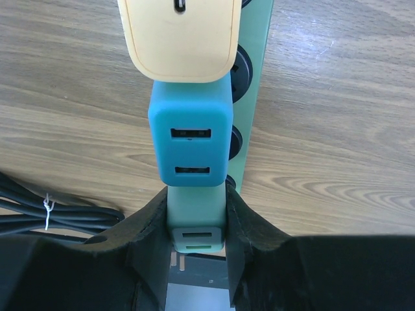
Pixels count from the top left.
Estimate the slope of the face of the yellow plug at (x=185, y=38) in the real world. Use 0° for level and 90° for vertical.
3 degrees.
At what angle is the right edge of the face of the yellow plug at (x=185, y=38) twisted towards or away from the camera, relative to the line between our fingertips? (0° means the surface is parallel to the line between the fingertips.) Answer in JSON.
{"direction": "away", "degrees": 1}
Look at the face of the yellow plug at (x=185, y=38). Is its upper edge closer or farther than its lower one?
Closer.
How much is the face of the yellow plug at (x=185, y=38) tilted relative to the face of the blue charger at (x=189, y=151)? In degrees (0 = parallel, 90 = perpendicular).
1 degree.
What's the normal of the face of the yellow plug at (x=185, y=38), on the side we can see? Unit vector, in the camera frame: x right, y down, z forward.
(0.01, 0.72, -0.69)
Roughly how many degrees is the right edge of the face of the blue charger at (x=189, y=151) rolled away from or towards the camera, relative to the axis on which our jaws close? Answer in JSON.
{"direction": "none", "degrees": 0}
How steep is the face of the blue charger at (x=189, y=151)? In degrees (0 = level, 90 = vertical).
3 degrees.
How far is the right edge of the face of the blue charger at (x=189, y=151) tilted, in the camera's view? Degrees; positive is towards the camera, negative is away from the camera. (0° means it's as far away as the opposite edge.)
3
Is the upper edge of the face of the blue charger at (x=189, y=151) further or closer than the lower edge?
Closer.
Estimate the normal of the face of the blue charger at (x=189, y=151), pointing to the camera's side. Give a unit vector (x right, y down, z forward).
(0.01, 0.73, -0.68)
